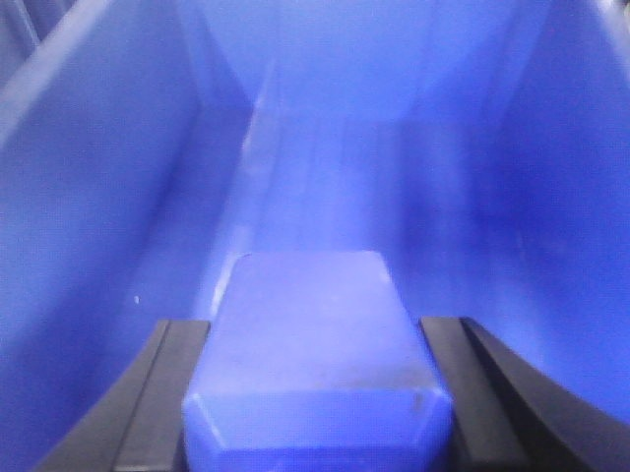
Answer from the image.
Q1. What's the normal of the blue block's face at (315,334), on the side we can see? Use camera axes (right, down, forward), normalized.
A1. [-0.01, -0.91, -0.41]

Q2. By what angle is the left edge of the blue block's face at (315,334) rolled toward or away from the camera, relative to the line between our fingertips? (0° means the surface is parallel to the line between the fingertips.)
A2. 2 degrees away

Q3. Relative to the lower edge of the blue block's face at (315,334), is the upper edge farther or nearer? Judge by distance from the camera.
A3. farther

